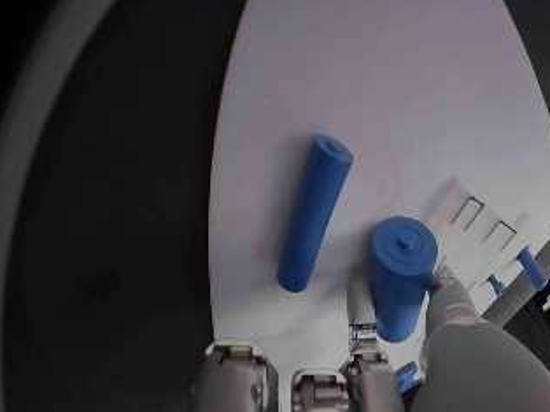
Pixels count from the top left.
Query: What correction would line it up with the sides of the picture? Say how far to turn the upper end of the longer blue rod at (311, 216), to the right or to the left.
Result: turn it to the left by 17°
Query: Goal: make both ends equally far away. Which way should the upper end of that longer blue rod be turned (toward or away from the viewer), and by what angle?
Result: turn it away from the viewer by 32°
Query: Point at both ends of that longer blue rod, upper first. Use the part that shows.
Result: (337, 141) and (290, 292)
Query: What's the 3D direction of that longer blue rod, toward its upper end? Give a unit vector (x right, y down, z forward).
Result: x=0.21, y=-0.84, z=-0.50
